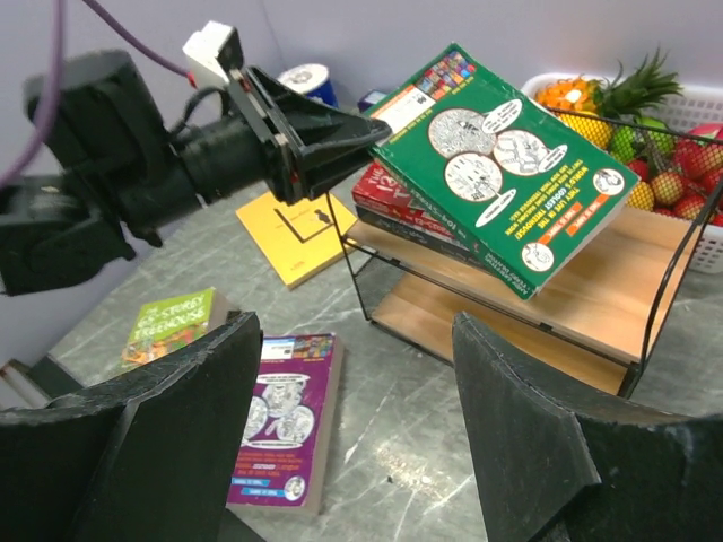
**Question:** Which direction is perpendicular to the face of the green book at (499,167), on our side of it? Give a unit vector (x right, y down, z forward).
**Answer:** (-0.08, -0.31, -0.95)

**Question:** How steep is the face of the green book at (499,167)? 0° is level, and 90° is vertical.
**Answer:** 22 degrees

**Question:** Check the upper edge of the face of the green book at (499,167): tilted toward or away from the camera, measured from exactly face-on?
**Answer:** away

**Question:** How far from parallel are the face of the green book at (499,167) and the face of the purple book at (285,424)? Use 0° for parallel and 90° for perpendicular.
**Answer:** 25 degrees

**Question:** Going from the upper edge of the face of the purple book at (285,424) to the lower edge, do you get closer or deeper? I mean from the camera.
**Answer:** closer

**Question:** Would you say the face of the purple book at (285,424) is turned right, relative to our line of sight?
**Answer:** nope

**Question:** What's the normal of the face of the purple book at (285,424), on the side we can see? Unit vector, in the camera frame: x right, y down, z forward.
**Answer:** (-0.30, -0.61, -0.73)

